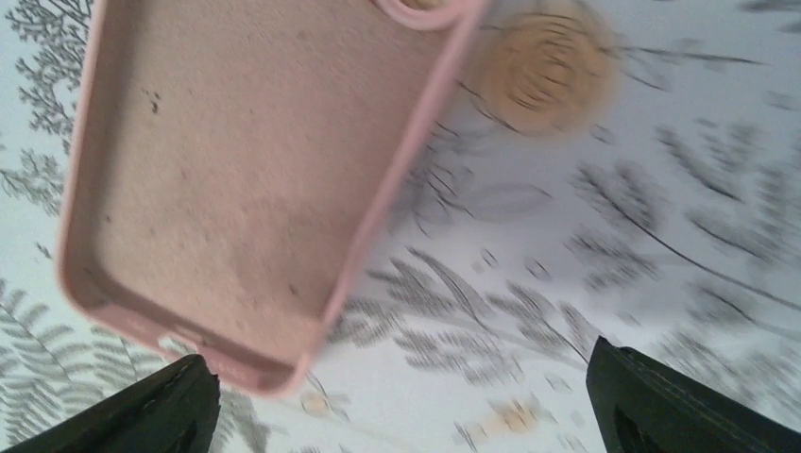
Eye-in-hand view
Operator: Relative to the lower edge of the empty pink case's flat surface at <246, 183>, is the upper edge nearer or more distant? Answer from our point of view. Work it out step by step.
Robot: Normal (right, down, forward): (-0.09, 0.31, -0.95)
Result: nearer
